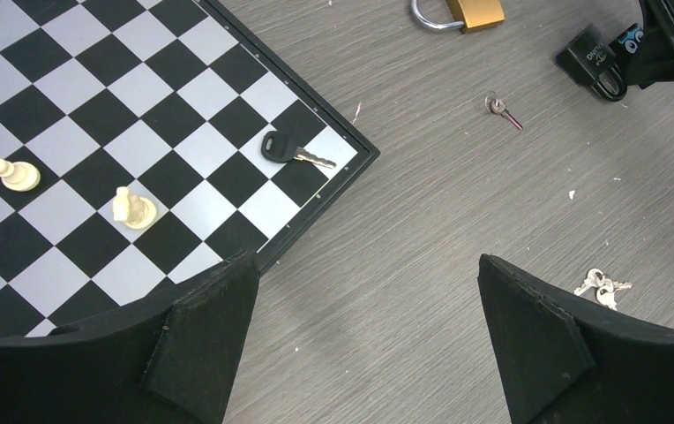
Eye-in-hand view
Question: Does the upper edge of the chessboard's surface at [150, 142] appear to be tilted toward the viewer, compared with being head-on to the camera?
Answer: no

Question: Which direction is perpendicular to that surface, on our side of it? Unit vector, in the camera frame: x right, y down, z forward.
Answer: x=0.12, y=-0.22, z=-0.97

